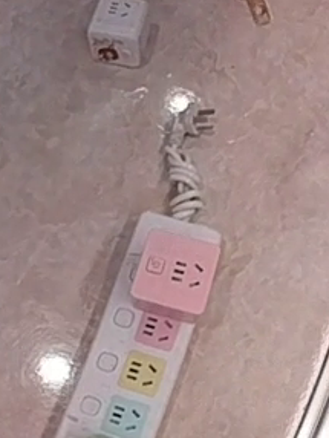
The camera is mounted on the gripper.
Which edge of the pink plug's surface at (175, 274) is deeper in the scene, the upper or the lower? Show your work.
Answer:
Normal (right, down, forward): x=0.00, y=-0.31, z=-0.95
Result: Upper
